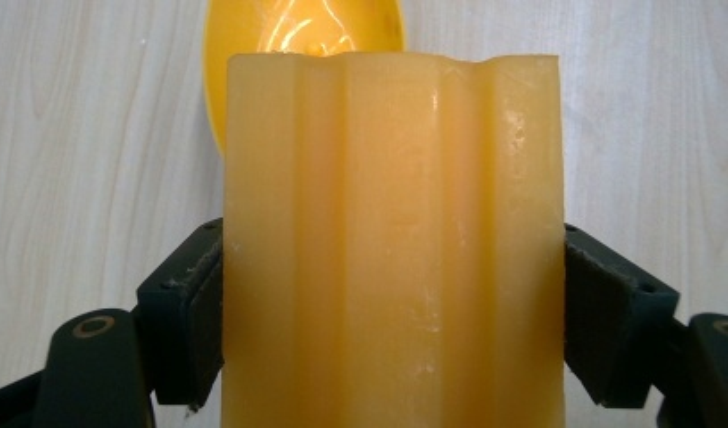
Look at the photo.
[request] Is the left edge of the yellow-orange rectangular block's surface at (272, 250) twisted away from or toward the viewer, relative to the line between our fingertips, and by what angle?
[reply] 0°.
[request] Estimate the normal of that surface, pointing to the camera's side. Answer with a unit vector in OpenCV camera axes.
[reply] (0.04, -0.01, -1.00)
